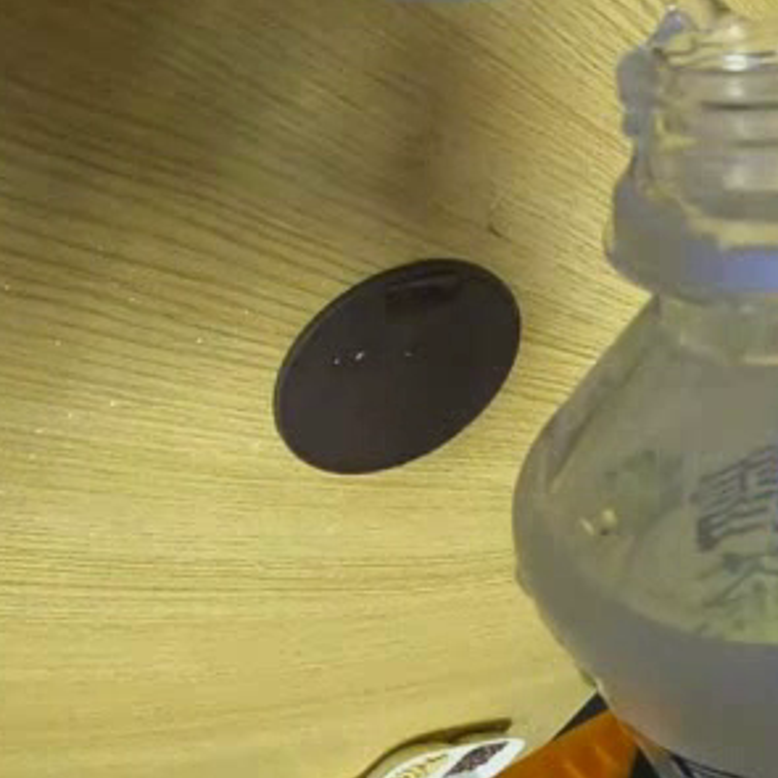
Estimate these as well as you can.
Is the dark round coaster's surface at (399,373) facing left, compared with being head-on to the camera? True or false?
False
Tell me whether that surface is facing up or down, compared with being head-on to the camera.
Down
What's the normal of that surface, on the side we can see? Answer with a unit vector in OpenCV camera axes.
x=0.46, y=0.62, z=-0.63
